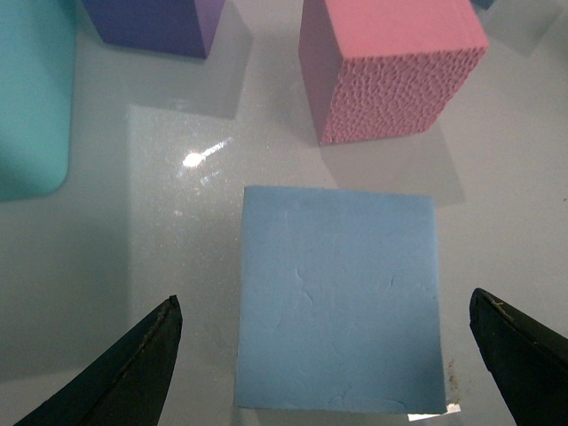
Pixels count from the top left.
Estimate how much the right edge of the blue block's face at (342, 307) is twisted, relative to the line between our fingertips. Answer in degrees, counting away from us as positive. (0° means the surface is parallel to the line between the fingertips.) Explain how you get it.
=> Normal (right, down, forward): [0.05, -0.36, -0.93]
Line between the fingertips: [1.00, 0.02, 0.02]
Result: 1
